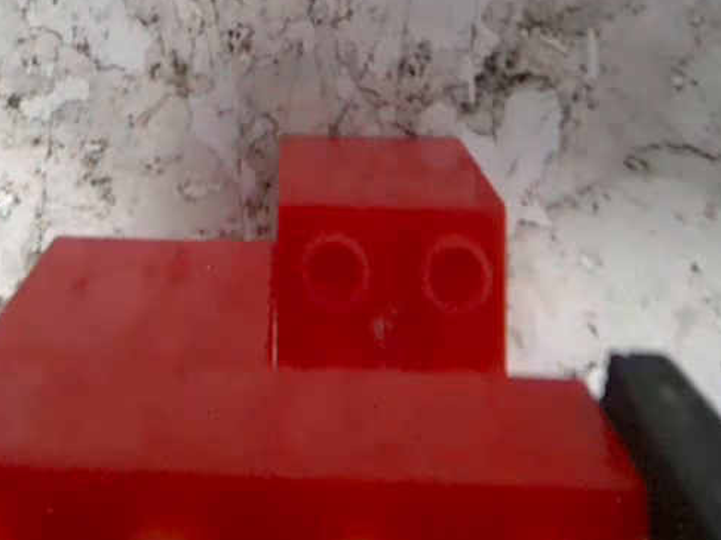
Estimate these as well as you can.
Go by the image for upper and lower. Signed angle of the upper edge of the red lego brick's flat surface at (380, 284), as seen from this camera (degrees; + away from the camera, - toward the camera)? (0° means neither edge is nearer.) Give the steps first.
Normal (right, down, forward): (0.18, 0.16, -0.97)
Result: -10
